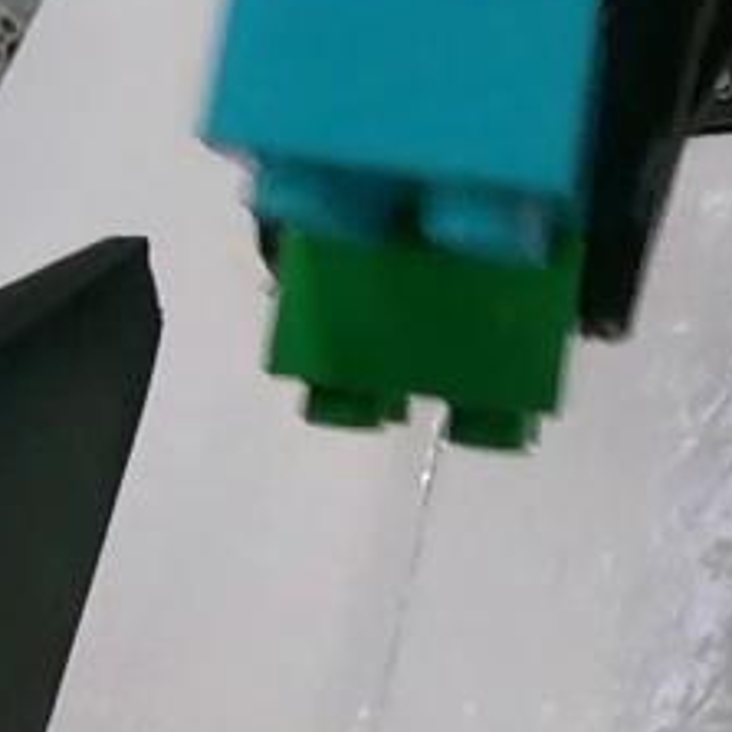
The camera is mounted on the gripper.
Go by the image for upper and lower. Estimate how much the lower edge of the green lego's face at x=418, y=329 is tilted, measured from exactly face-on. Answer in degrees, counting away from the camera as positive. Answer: 15
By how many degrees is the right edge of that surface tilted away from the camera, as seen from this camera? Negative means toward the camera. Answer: -11
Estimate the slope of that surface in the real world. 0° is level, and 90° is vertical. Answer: 48 degrees.
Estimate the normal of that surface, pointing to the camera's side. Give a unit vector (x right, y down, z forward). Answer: x=-0.23, y=0.28, z=-0.93
